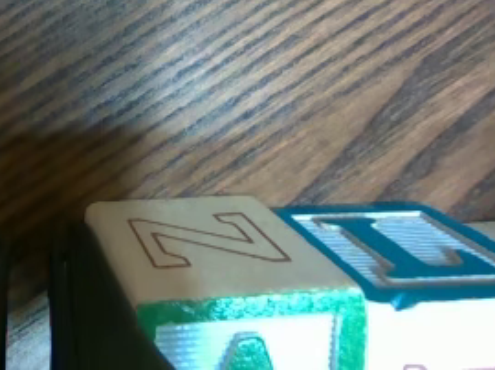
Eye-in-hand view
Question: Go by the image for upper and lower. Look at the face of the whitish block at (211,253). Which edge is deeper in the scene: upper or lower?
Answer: upper

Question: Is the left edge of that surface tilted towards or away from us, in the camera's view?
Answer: towards

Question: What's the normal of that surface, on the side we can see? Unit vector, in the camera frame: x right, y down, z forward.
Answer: [0.08, -0.93, -0.36]

